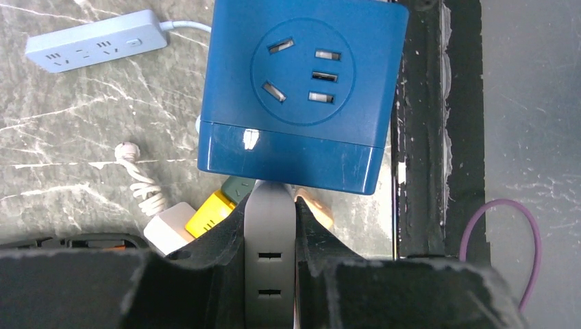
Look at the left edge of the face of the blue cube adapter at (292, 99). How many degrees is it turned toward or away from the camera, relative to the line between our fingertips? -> 2° toward.
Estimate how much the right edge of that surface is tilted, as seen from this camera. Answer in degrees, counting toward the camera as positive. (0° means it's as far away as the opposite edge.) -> -2
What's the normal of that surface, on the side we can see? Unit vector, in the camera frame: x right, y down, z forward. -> x=0.03, y=0.12, z=-0.99
